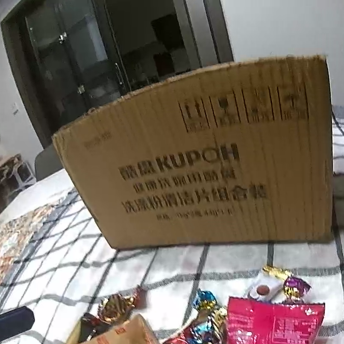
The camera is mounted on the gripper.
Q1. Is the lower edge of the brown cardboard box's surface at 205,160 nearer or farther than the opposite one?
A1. Farther

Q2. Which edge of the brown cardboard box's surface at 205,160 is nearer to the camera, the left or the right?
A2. Right

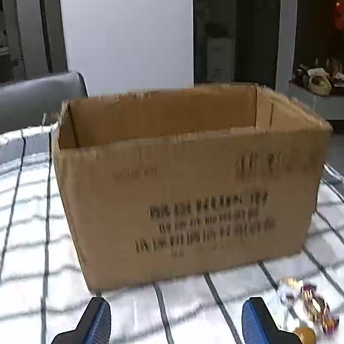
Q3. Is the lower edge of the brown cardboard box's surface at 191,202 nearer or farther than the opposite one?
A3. Farther

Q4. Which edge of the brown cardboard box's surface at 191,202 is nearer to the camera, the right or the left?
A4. Left

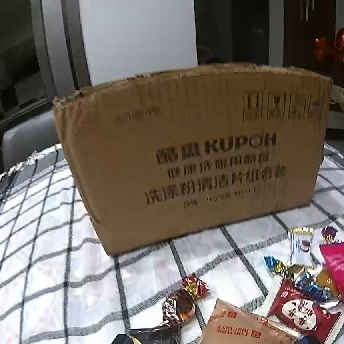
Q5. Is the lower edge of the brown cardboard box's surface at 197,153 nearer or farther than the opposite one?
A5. Farther

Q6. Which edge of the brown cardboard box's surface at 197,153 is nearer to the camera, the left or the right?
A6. Left

